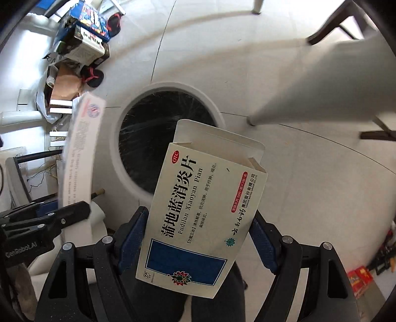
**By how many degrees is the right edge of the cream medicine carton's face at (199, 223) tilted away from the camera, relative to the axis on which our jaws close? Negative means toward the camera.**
1

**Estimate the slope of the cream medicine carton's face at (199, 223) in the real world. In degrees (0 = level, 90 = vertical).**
14 deg

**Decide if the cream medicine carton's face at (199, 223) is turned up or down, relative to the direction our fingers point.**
Up

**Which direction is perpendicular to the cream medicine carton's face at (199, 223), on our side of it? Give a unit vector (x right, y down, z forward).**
[0.02, -0.04, -1.00]

